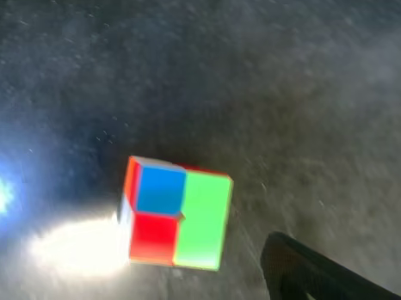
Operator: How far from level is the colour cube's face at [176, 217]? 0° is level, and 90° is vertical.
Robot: 1°
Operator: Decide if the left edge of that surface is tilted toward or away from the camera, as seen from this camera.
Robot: Toward the camera
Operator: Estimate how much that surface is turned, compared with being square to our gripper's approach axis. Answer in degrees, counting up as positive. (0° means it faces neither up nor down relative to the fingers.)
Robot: 28
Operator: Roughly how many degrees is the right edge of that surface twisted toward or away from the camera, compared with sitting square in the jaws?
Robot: Away from the camera by 6°
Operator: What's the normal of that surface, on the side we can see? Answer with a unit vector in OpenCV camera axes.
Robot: (0.34, 0.01, -0.94)
